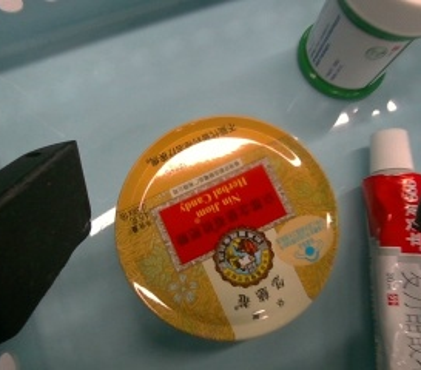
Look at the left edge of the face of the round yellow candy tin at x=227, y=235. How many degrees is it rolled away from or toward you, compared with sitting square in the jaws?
Toward me by 3 degrees
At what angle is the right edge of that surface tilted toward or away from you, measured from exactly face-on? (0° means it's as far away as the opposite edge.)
Away from me by 2 degrees
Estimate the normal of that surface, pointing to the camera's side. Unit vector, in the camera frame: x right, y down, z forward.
x=-0.01, y=-0.19, z=-0.98
